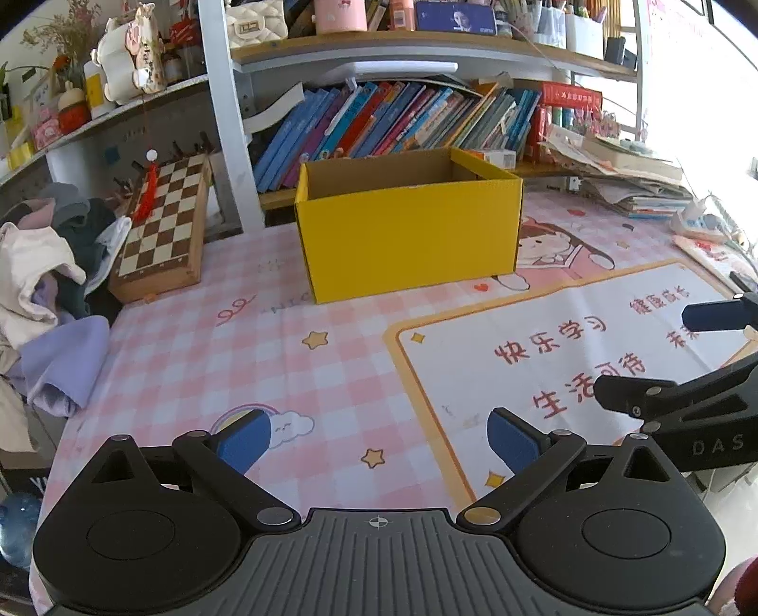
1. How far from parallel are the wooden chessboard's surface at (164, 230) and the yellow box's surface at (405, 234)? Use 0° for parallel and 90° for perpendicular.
65°
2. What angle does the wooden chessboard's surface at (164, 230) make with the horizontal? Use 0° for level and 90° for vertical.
25°
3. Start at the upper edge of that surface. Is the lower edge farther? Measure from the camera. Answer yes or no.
No
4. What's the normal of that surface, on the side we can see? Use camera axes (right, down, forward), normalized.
[0.02, -0.49, -0.87]
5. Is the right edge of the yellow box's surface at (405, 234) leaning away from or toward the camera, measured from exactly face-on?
Away
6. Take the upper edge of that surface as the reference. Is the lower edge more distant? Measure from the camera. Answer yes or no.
Yes
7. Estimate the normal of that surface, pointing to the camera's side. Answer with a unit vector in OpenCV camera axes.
[0.17, 0.57, -0.81]
